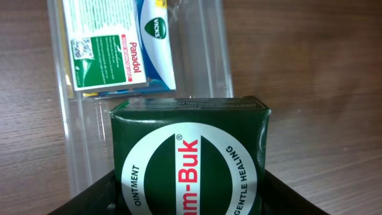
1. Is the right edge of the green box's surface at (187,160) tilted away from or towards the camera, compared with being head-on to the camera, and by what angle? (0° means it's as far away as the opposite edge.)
2 degrees towards
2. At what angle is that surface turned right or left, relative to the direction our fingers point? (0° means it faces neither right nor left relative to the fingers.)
1 degree left
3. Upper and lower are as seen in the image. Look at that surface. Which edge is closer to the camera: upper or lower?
Upper
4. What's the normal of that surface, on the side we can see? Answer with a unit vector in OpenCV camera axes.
(-0.01, 0.18, -0.98)
